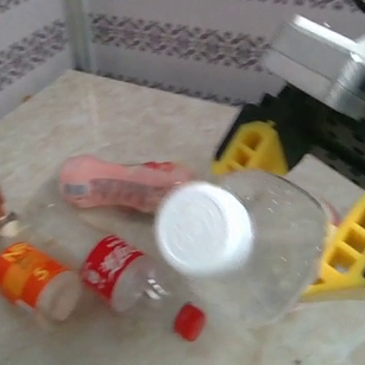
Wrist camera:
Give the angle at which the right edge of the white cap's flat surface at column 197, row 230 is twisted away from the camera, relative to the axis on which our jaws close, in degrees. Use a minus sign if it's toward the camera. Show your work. Normal (right, down, forward): x=-0.33, y=-0.19, z=-0.93
Line between the fingertips: x=1.00, y=0.00, z=0.05
Result: -22
